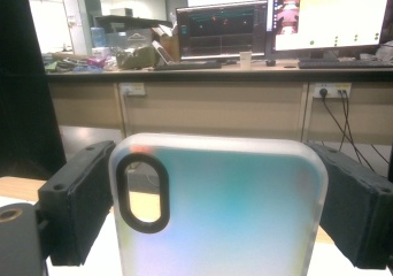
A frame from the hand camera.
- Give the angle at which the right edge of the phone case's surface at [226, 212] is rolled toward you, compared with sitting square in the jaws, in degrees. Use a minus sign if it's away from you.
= 3
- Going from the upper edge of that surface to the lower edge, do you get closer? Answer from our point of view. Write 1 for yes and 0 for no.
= 0
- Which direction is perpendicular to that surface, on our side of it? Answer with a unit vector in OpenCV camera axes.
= [0.01, 0.27, -0.96]
